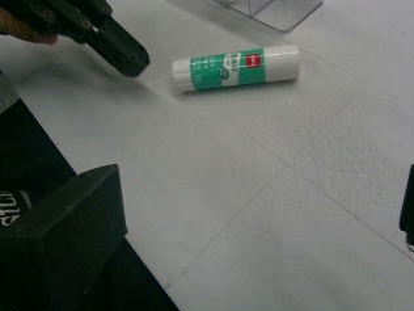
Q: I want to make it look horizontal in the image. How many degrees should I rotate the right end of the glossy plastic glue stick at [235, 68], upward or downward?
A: turn it downward by 8 degrees
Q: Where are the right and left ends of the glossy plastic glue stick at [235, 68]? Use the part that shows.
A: [298, 60] and [173, 77]
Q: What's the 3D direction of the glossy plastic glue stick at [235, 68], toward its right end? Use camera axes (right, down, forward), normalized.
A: (0.97, -0.09, -0.23)
